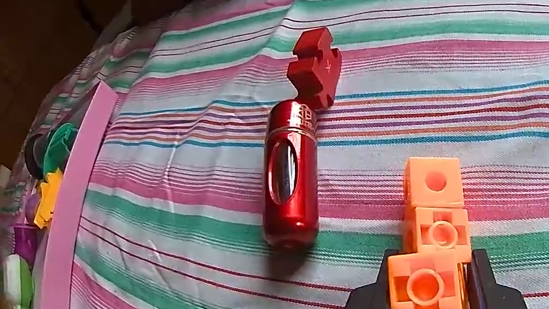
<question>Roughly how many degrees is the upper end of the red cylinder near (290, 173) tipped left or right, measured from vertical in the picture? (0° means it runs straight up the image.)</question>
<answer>1° left</answer>
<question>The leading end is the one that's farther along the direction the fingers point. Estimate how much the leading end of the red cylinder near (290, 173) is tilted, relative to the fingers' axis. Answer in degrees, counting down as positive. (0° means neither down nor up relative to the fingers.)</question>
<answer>-50</answer>
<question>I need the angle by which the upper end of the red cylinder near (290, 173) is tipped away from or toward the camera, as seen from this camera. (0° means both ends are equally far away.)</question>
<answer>28° away from the camera</answer>
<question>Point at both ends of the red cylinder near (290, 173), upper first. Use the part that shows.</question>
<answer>(292, 100) and (294, 247)</answer>
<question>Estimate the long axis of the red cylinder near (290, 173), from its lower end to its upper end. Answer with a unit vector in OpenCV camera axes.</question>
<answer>[0.02, -0.87, 0.50]</answer>
